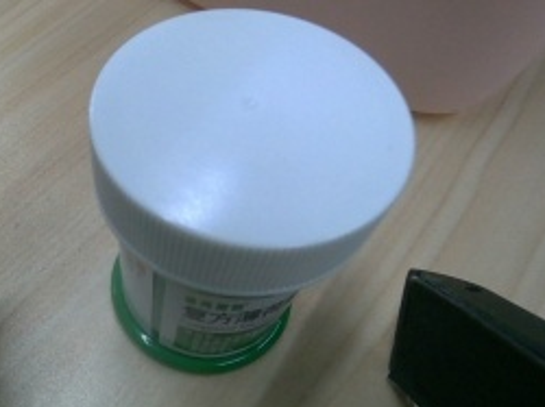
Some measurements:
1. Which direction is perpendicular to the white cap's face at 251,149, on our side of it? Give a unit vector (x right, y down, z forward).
x=0.22, y=-0.56, z=-0.80
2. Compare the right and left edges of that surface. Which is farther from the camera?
Right
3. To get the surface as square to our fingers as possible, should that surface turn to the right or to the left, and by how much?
Turn it 2 deg right
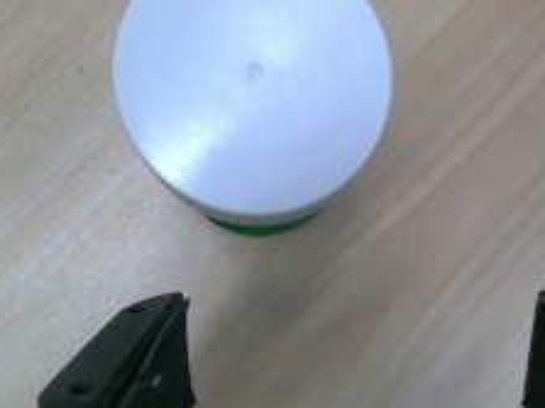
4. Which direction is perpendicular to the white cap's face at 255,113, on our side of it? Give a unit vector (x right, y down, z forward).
x=0.01, y=-0.11, z=-0.99
